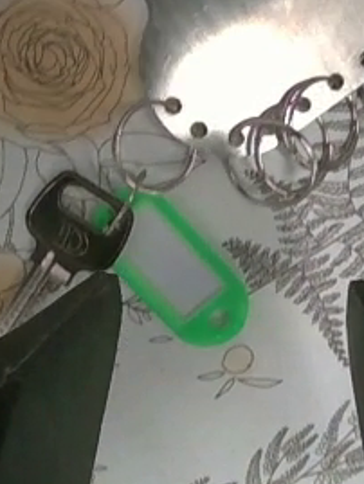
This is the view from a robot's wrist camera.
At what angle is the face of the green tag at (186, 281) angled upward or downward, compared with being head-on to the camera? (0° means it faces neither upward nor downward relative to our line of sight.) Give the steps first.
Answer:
Normal (right, down, forward): x=0.06, y=0.21, z=-0.98
Result: down by 15°
